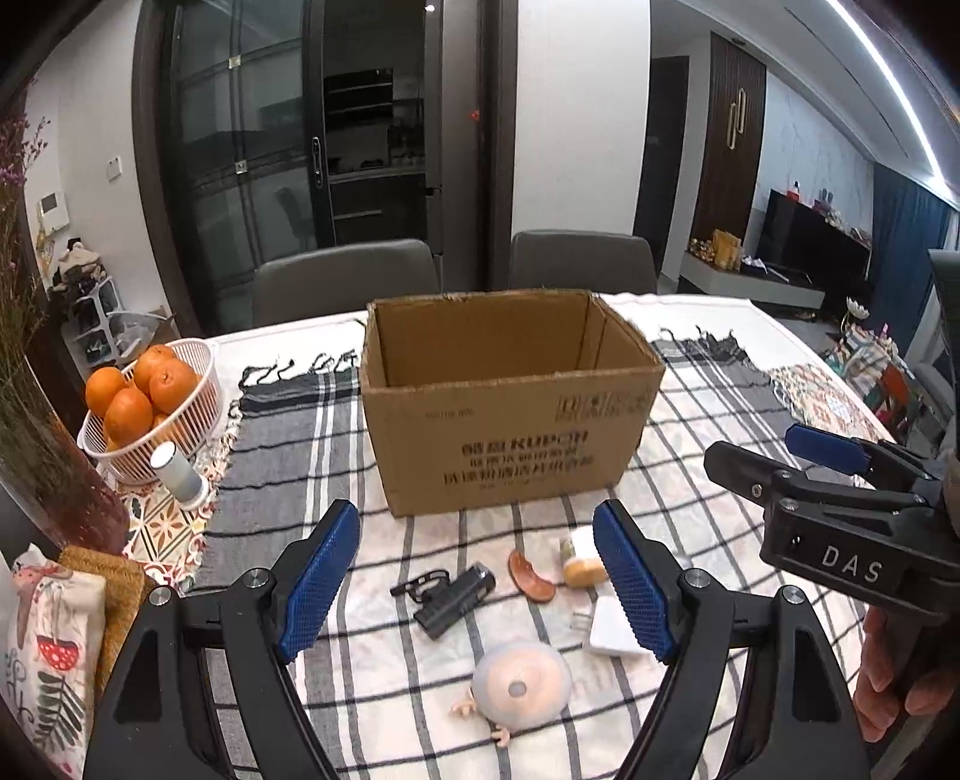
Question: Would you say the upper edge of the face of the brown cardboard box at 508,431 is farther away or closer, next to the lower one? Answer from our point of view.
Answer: Closer

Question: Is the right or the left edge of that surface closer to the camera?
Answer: Left

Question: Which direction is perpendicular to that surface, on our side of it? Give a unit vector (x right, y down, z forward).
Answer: (0.16, 0.63, -0.76)

